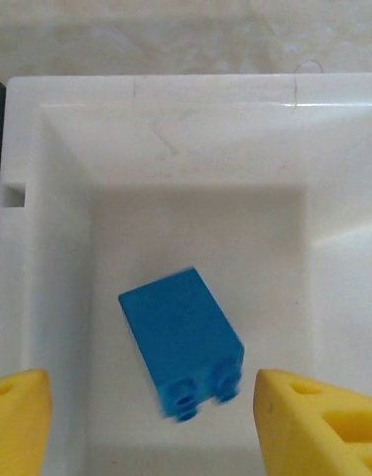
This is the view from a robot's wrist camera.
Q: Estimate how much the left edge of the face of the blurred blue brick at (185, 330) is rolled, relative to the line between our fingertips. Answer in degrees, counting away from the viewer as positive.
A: 3
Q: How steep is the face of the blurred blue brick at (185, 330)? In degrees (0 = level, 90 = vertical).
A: 17°
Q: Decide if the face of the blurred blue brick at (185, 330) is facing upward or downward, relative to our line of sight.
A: Upward
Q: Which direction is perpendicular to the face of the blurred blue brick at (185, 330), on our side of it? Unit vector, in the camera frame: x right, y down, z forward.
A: [0.03, -0.43, -0.90]
